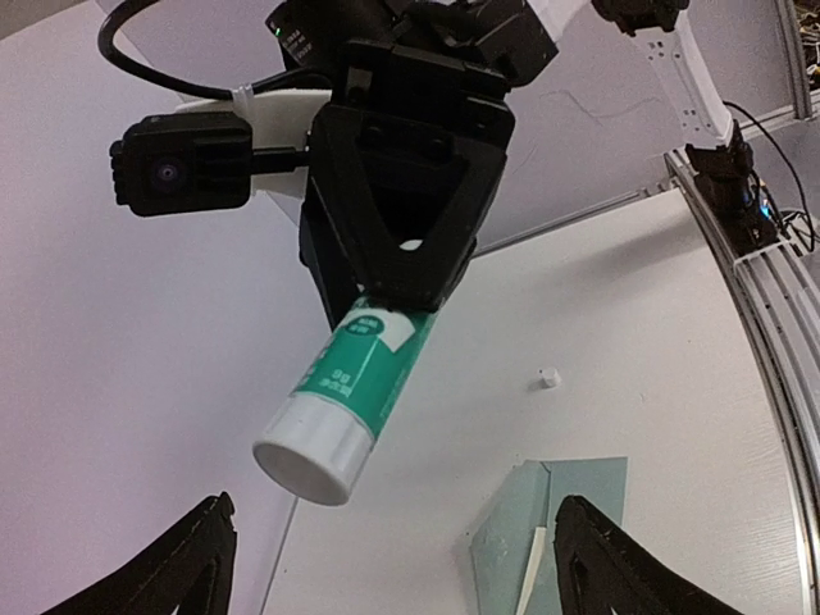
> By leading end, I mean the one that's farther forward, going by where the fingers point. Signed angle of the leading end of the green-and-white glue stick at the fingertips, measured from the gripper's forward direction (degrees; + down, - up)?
-16
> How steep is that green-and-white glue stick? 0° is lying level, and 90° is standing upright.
10°.
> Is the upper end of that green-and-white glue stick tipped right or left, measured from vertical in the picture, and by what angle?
31° right.
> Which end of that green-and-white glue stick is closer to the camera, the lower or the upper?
Lower.
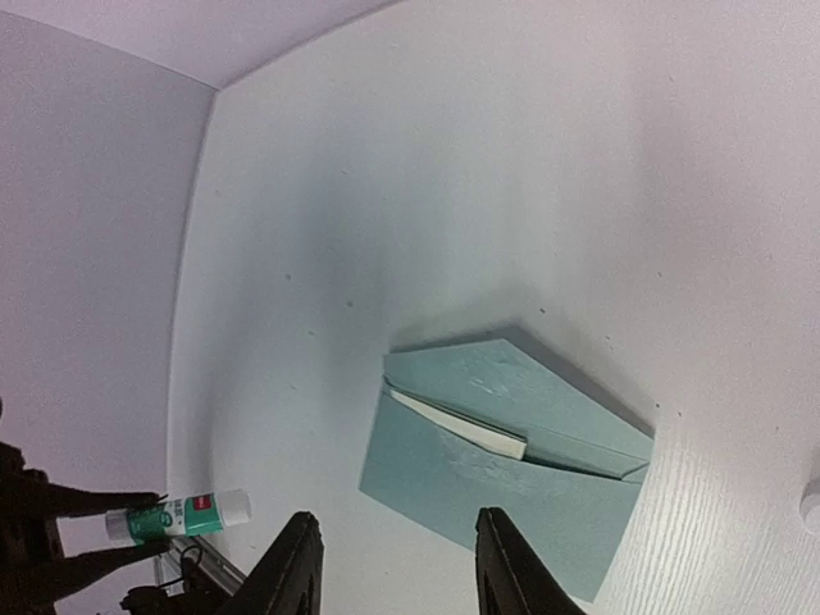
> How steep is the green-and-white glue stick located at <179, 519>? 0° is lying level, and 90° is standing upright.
58°.
